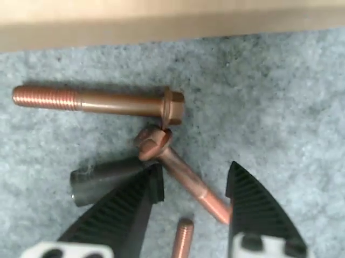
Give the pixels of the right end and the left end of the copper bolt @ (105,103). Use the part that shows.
(183,110) and (12,94)
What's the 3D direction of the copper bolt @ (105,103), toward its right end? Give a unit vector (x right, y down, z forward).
(0.99, 0.09, 0.09)
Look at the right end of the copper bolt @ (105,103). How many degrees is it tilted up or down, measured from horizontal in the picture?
Down by 5 degrees.
